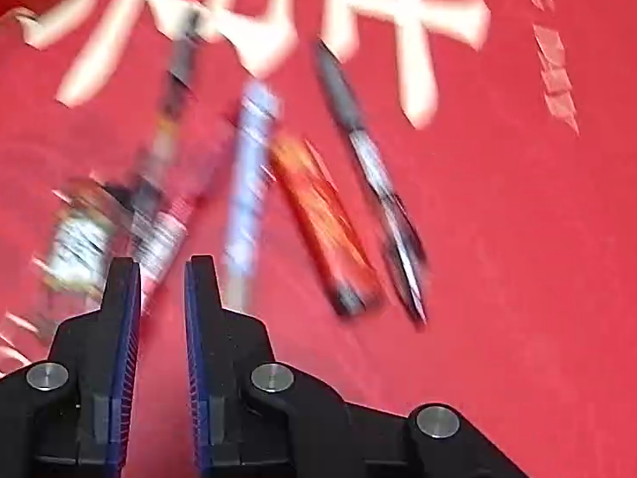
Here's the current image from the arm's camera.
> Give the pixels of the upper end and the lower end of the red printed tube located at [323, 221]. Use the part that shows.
[281, 131] and [362, 312]
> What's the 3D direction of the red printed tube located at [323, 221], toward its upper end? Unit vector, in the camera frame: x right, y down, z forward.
x=-0.38, y=-0.86, z=0.34
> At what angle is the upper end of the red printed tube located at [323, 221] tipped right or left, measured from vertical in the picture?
24 degrees left.
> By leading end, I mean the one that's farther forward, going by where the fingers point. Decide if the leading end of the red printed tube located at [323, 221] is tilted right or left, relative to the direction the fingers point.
Left.
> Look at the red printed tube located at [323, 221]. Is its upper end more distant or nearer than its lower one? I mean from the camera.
More distant.
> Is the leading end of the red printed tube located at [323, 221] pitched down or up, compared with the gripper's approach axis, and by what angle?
37 degrees up.
